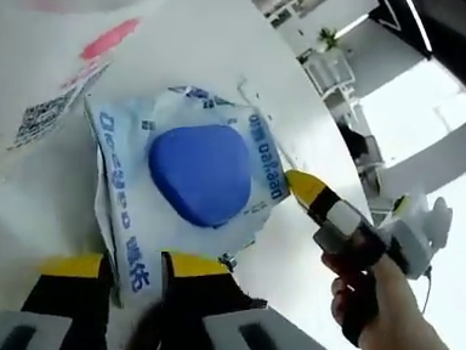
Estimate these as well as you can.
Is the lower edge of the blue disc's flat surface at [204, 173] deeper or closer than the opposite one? closer
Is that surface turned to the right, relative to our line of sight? yes
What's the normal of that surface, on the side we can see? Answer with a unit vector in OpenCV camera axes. [0.77, -0.32, -0.56]
